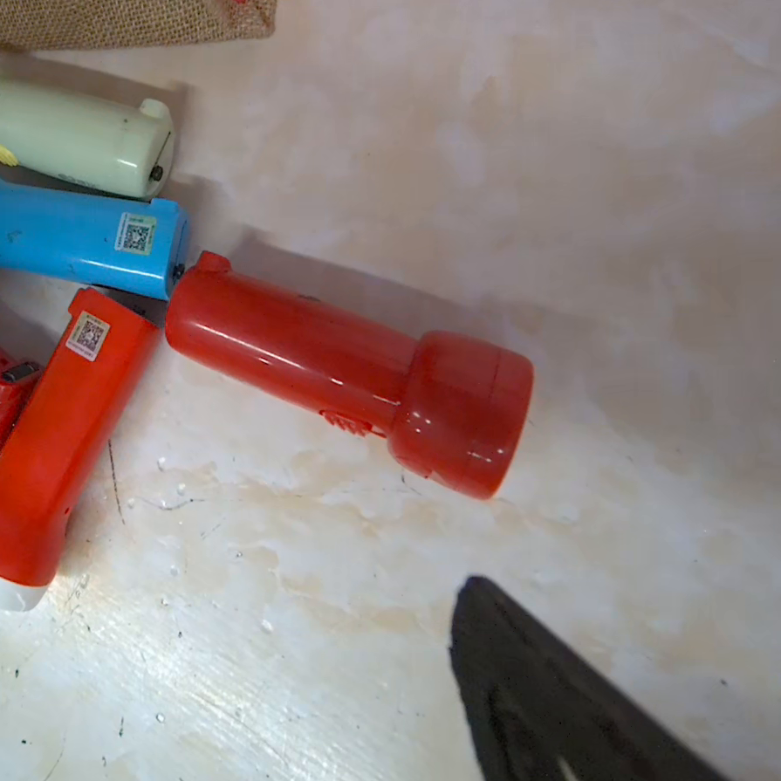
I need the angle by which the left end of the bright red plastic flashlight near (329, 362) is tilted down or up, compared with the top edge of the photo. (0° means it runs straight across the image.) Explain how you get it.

Ends: left (171, 298); right (518, 438)
Result: up by 22 deg

